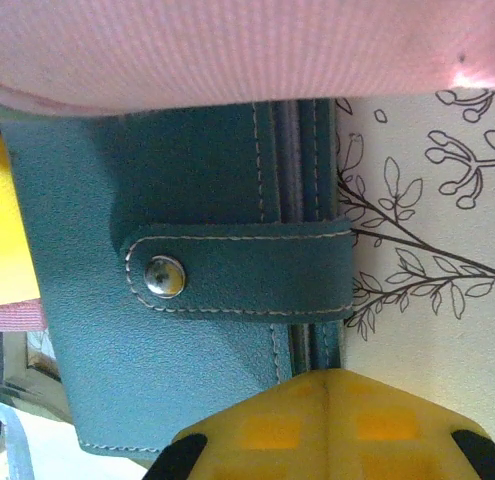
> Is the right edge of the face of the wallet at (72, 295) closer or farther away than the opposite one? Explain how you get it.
Normal (right, down, forward): (-0.37, 0.28, -0.89)
Result: Closer.
